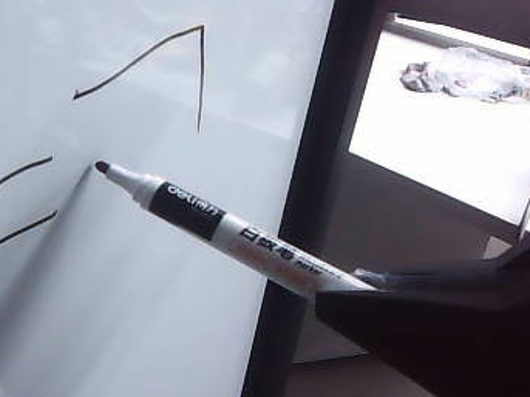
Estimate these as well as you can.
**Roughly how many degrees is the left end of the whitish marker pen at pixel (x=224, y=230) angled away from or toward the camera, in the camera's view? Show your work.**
Ends: left (x=96, y=163); right (x=366, y=305)
Axis, right to left (right, down, forward): [-0.89, -0.44, 0.13]
Result: 9° away from the camera

